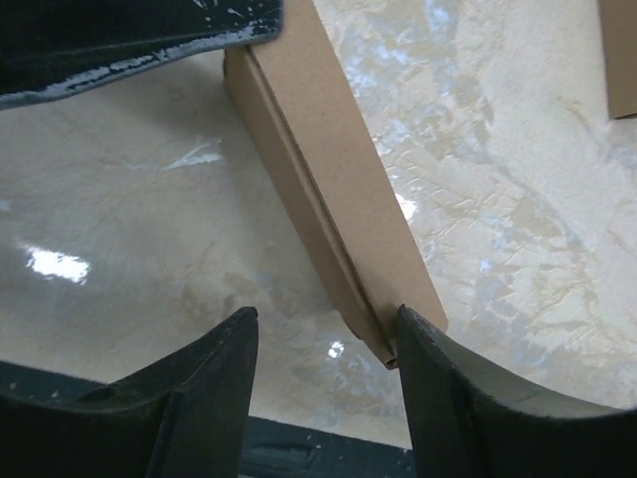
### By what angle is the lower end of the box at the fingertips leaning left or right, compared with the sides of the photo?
right by 25 degrees

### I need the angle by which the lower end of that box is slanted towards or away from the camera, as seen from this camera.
away by 4 degrees

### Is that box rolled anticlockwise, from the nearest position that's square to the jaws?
yes

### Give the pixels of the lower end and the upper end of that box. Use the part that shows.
<411, 358> and <255, 17>

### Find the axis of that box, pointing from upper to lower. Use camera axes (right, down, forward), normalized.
x=0.43, y=0.89, z=0.13

